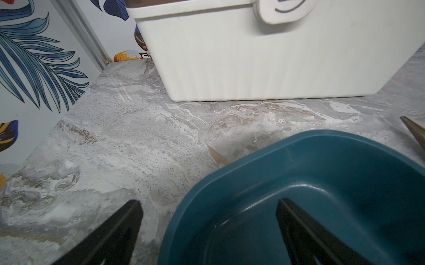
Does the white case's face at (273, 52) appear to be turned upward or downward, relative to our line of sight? down
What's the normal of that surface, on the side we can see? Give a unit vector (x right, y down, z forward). [-0.08, 0.83, -0.55]
